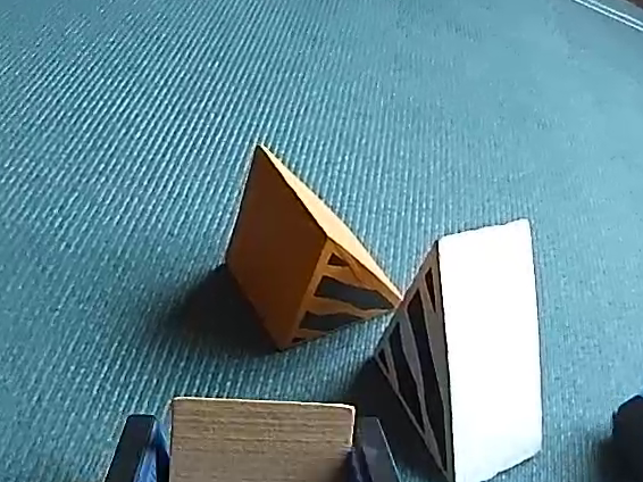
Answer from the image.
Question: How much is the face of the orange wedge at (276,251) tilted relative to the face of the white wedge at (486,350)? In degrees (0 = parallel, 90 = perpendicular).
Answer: 86 degrees.

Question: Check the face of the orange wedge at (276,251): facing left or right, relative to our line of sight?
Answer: Left.

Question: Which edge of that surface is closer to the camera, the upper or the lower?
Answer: Upper.

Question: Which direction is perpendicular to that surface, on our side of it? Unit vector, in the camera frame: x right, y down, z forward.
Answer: x=-0.80, y=0.22, z=-0.55

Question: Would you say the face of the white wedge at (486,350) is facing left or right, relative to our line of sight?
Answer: Right.

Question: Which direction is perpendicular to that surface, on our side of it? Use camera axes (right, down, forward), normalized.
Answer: x=0.51, y=0.03, z=-0.86

